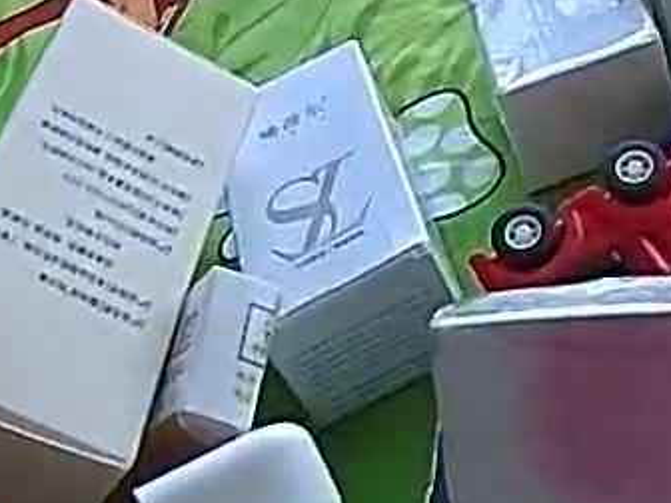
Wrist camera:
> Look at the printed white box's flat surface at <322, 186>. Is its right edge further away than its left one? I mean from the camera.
no
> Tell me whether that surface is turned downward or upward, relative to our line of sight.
up
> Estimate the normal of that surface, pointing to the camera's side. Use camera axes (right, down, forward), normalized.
(-0.41, -0.66, -0.63)
